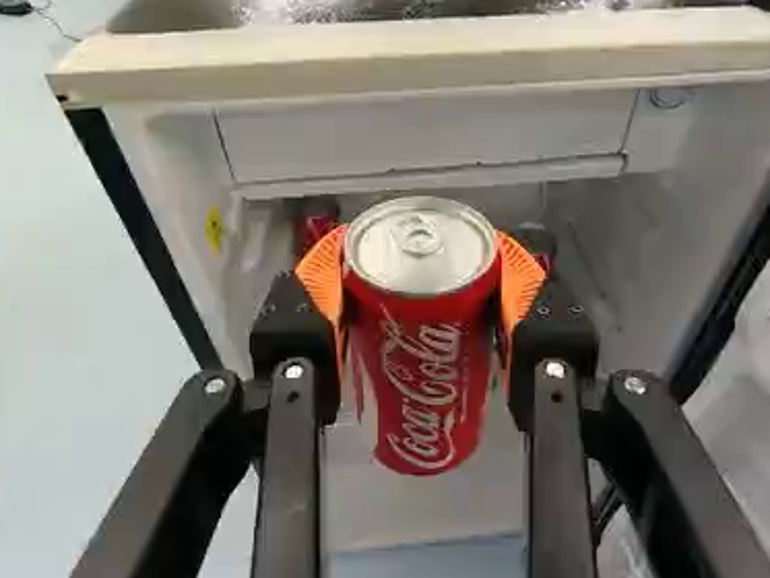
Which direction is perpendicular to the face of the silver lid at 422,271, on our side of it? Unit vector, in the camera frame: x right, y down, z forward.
(-0.06, -0.62, -0.78)

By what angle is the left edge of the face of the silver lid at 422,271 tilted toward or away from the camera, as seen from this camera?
0°

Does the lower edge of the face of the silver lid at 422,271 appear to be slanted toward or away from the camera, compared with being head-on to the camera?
Toward

